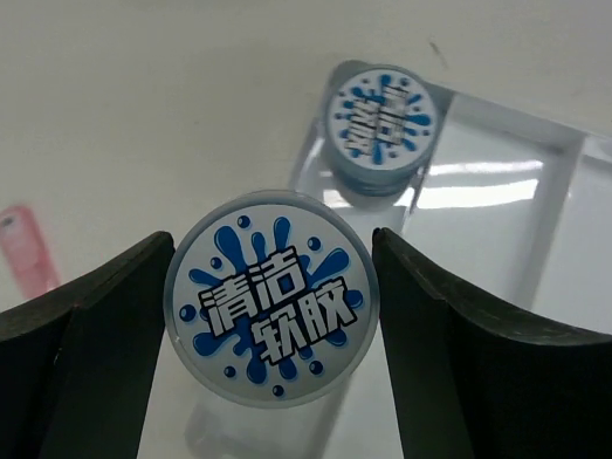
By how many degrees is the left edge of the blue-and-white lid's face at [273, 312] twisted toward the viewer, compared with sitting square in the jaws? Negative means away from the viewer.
-1
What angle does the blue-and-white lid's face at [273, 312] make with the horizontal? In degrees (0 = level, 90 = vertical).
10 degrees
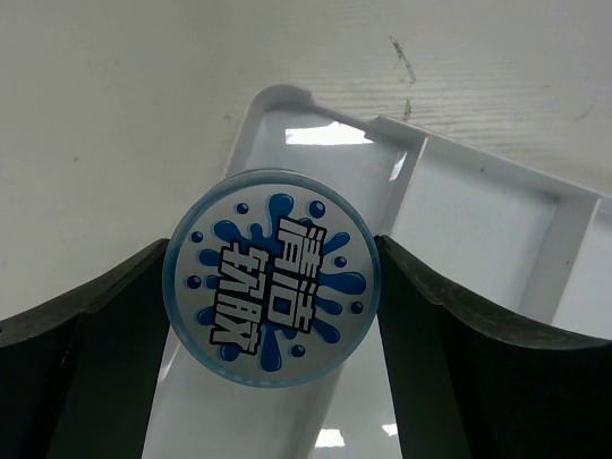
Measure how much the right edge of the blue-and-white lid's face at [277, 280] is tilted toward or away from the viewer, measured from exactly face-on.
away by 1 degree
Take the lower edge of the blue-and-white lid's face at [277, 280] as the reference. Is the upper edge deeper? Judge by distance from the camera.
no
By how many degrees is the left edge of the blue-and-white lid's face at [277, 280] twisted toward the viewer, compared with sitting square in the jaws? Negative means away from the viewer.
3
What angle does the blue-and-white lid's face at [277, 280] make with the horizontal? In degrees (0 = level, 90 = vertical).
8 degrees
